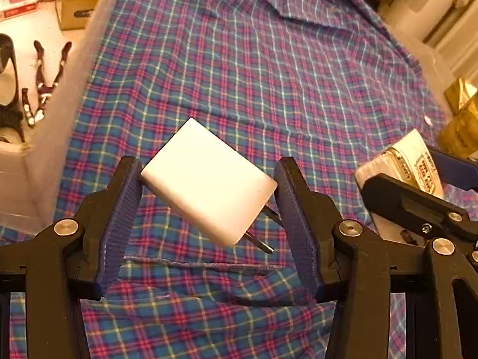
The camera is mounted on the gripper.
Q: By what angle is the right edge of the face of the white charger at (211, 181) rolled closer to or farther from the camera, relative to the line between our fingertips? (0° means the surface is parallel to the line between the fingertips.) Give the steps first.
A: Normal (right, down, forward): x=0.22, y=-0.24, z=-0.95
Line between the fingertips: x=0.99, y=-0.01, z=0.11
Result: Farther by 6 degrees.
